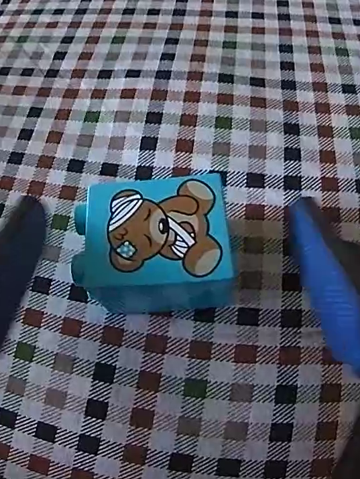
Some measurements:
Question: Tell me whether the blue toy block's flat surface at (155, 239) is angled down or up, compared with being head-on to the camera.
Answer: up

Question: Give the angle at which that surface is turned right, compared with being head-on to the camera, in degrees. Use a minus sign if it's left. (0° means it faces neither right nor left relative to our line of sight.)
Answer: -7

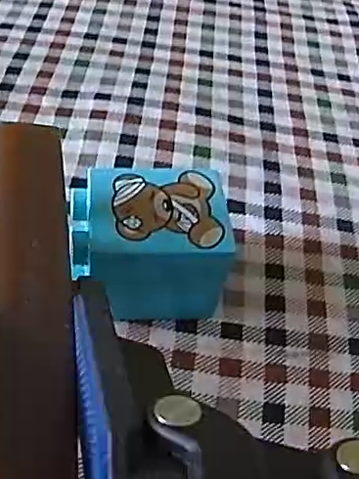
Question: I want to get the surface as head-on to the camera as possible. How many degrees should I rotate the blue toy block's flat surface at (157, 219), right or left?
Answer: turn it 10° left

